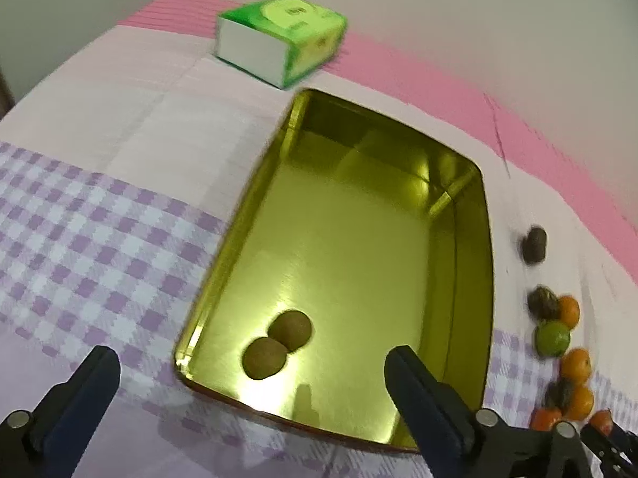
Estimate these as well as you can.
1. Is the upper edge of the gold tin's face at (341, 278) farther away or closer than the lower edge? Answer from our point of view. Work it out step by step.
Normal (right, down, forward): (0.29, -0.46, -0.84)
Result: farther away
